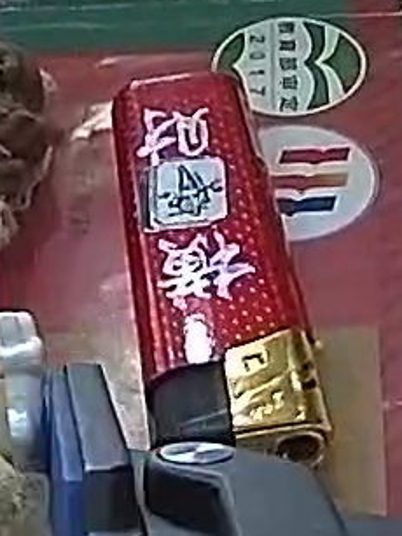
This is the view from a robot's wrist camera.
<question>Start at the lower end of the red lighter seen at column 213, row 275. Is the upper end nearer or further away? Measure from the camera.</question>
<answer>further away</answer>
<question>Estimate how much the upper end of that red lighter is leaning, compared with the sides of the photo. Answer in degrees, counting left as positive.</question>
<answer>14</answer>
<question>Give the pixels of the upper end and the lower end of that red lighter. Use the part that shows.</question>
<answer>column 163, row 75 and column 260, row 475</answer>
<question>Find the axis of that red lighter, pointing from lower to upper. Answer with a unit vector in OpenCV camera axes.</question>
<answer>x=-0.17, y=-0.71, z=0.68</answer>
